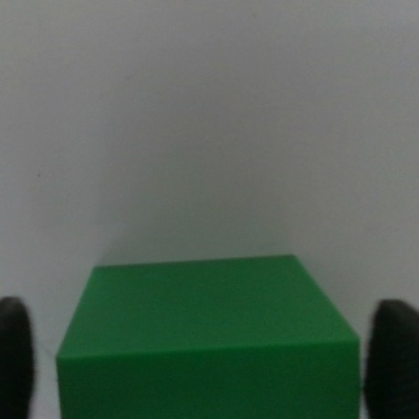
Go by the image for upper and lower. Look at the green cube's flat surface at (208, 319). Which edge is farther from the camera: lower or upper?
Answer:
the upper edge
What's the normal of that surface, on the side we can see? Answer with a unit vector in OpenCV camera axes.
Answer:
[-0.01, -0.98, -0.20]
